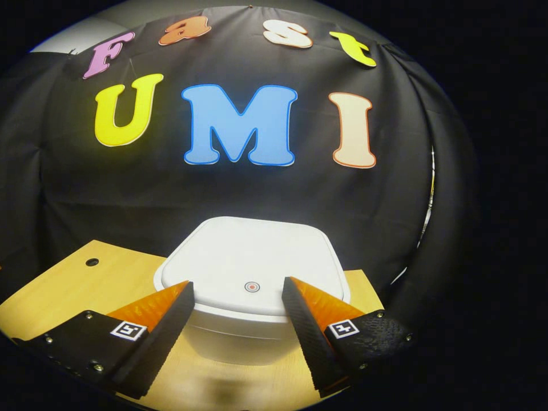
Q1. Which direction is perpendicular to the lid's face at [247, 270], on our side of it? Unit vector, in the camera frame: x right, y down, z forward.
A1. (0.12, -0.93, -0.35)

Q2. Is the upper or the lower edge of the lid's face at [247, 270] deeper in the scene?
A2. the upper edge

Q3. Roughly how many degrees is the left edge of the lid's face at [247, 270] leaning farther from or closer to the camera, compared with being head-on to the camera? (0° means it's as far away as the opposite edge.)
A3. closer to the camera by 6°

